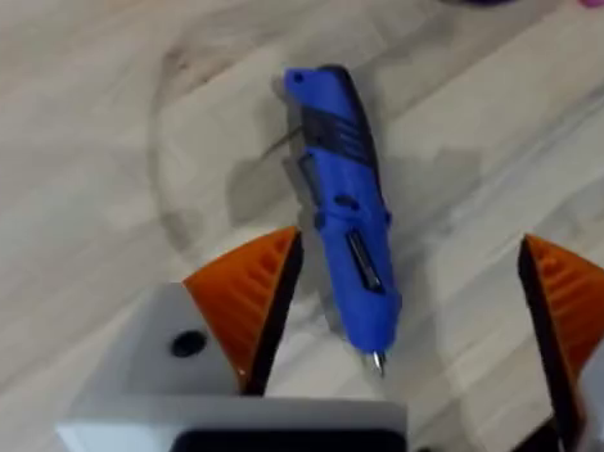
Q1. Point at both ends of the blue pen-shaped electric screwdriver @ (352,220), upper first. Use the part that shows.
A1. (321,64) and (383,374)

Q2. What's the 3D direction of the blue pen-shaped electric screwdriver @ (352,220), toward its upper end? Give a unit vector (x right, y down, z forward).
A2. x=-0.21, y=-0.97, z=-0.12

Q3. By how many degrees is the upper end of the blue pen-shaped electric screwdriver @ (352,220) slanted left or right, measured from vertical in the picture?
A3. Left by 11°

